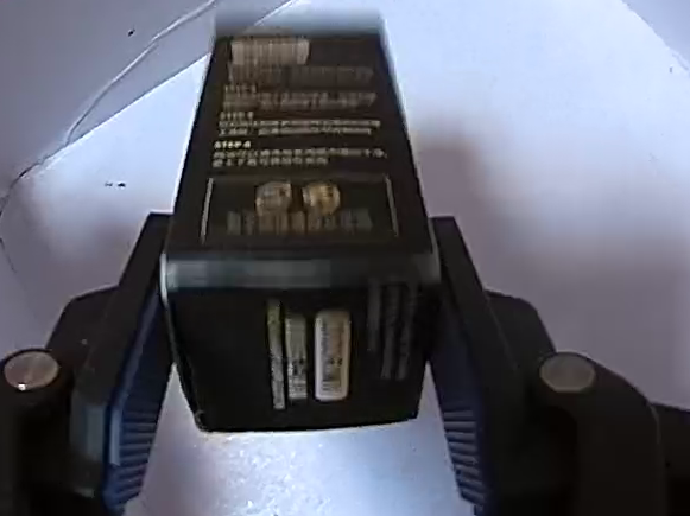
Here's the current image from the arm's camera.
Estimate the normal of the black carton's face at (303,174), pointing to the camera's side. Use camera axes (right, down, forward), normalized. (0.04, -0.63, -0.77)
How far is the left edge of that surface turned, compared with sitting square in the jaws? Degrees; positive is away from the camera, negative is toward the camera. 0
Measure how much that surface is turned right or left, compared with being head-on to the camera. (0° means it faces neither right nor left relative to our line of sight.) 0°
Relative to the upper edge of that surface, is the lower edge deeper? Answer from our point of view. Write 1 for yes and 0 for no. 0
